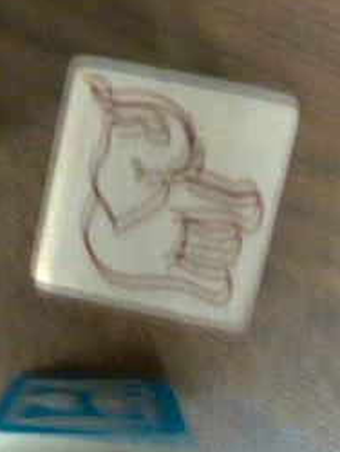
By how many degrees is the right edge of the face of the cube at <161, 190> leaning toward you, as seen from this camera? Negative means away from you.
-4

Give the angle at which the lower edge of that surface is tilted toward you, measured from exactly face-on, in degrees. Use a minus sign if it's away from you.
3

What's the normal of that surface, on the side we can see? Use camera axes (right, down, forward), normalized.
(0.08, 0.01, -1.00)

